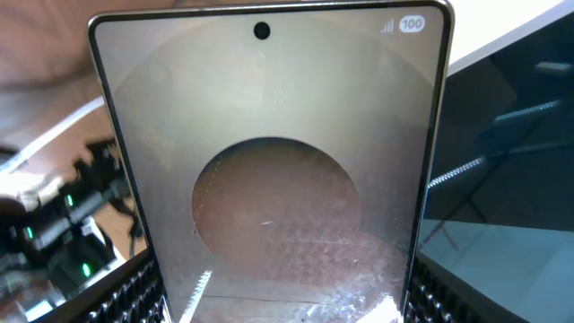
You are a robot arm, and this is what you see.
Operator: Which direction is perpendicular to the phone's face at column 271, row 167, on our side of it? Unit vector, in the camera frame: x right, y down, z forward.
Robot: x=-0.04, y=0.38, z=-0.93
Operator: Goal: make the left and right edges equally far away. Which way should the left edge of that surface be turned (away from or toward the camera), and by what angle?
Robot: turn it toward the camera by 6°
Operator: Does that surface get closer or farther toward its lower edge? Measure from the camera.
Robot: farther
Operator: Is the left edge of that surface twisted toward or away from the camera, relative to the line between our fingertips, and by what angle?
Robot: away by 2°
